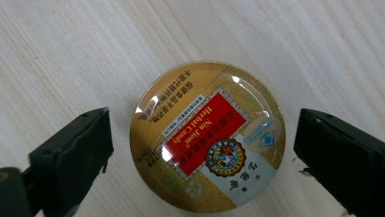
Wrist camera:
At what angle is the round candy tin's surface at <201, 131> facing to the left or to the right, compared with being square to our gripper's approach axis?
left by 2°

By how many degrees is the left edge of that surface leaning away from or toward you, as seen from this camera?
toward by 3°

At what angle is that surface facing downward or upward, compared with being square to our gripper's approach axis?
up by 13°

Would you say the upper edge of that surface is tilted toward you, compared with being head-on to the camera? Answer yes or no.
yes

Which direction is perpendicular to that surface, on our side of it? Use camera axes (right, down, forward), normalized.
[0.01, 0.11, -0.99]

